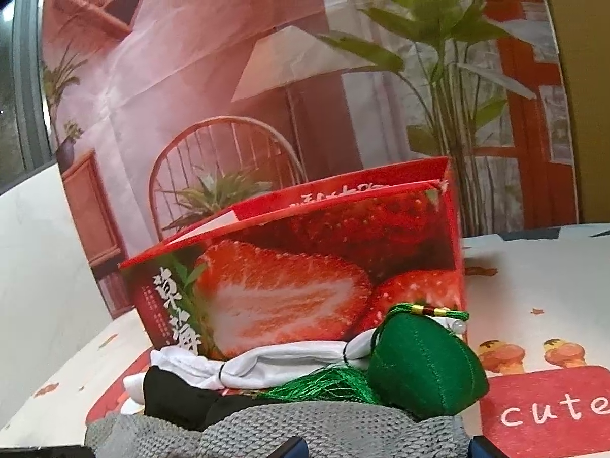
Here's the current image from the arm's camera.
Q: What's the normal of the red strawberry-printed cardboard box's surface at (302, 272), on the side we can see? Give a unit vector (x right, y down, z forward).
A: x=-0.37, y=0.27, z=-0.89
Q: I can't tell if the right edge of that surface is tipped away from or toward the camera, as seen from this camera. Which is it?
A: toward the camera
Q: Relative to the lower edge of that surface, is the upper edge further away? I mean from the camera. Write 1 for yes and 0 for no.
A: 0
